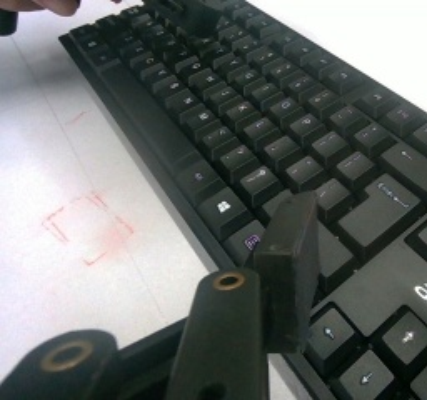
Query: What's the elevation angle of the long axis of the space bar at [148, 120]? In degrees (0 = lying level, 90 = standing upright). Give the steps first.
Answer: Ends: lower [184, 166]; upper [107, 68]
Axis, upper to lower (right, down, forward): (0.44, 0.59, -0.68)
Up: (-0.30, -0.61, -0.73)
Result: 1°
